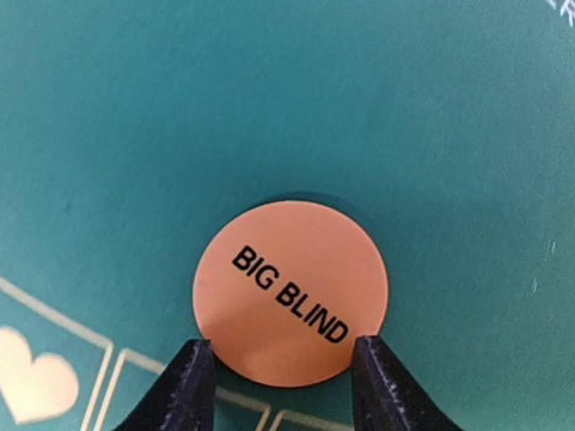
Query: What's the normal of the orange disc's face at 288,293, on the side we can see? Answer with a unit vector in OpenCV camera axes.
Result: x=0.05, y=0.01, z=-1.00
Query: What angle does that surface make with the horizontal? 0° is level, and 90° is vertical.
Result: 1 degree
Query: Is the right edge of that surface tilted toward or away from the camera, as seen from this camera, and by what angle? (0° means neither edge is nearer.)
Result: away by 3 degrees
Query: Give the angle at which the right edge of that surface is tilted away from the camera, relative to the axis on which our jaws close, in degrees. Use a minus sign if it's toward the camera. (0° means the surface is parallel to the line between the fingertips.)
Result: 3
